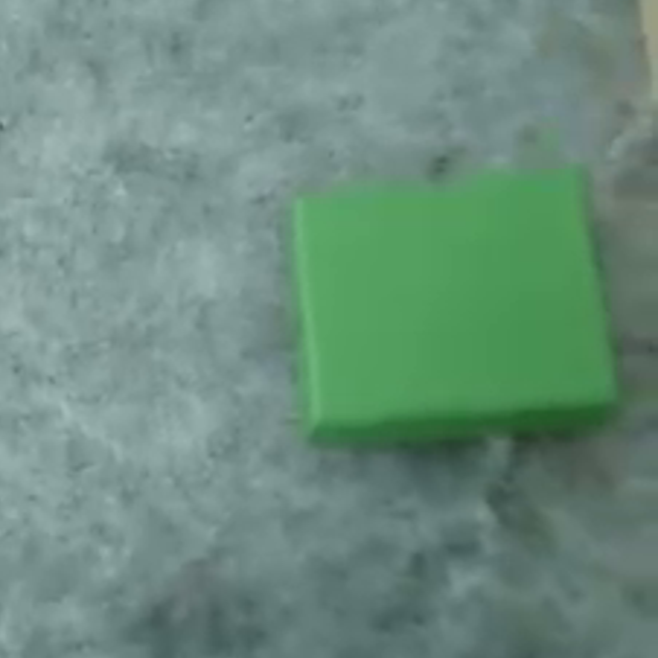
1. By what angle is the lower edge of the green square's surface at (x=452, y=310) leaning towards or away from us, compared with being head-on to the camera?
25 degrees towards
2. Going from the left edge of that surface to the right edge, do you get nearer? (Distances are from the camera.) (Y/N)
N
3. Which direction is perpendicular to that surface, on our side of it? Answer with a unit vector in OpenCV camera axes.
x=0.07, y=-0.42, z=-0.91
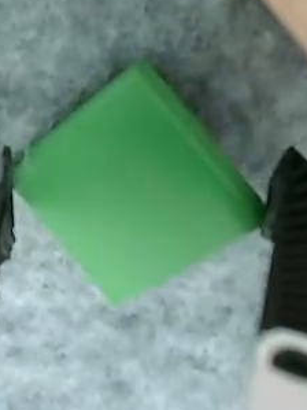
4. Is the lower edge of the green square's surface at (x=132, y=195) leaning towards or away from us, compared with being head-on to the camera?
away
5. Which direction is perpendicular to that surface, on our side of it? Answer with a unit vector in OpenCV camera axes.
x=-0.01, y=0.61, z=-0.79
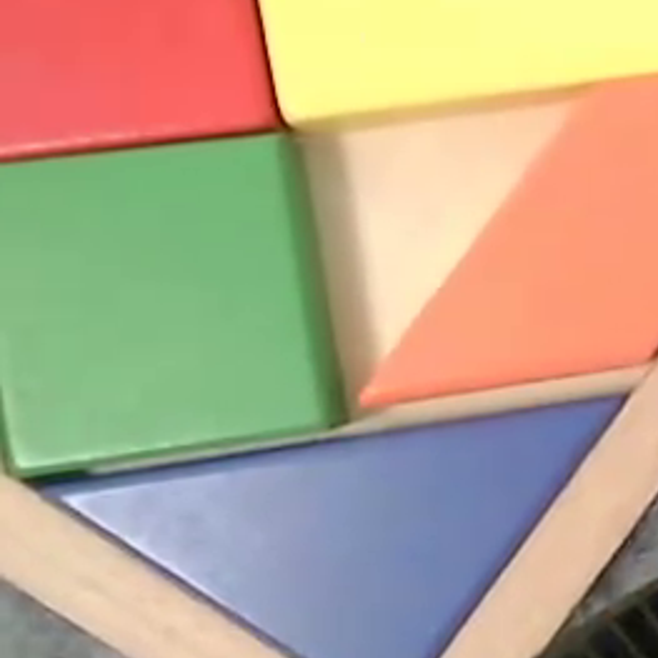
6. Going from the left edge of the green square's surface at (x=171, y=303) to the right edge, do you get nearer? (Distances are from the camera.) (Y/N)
Y
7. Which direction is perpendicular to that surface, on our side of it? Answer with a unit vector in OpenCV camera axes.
x=-0.26, y=-0.05, z=-0.96
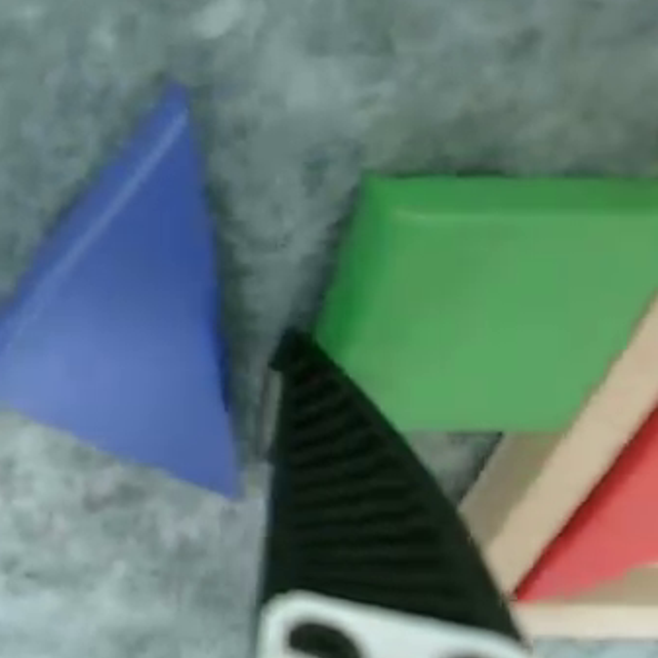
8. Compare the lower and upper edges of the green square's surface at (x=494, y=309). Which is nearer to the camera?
upper
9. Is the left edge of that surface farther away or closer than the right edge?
closer
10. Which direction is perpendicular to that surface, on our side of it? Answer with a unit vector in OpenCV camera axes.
x=0.27, y=0.66, z=-0.70
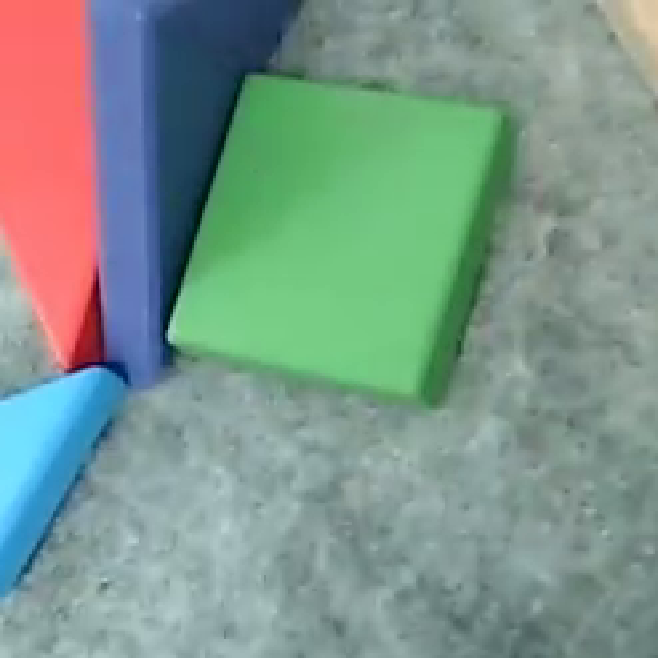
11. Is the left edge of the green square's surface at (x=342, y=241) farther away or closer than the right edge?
farther away
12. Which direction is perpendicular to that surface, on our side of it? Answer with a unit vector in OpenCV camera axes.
x=-0.34, y=-0.33, z=-0.88
